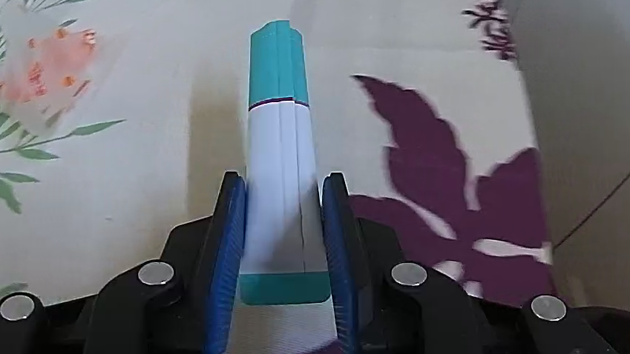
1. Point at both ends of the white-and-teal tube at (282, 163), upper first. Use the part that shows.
(280, 21) and (284, 304)
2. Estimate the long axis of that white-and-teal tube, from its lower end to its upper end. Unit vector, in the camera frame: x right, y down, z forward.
x=-0.05, y=-0.93, z=0.37
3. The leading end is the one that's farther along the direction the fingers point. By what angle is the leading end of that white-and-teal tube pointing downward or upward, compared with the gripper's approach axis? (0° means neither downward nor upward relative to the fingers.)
upward by 41°
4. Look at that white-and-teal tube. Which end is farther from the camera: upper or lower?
the upper end
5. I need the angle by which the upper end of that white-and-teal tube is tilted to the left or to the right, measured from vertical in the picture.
to the left by 1°
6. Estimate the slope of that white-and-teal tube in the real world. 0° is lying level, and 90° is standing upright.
9°
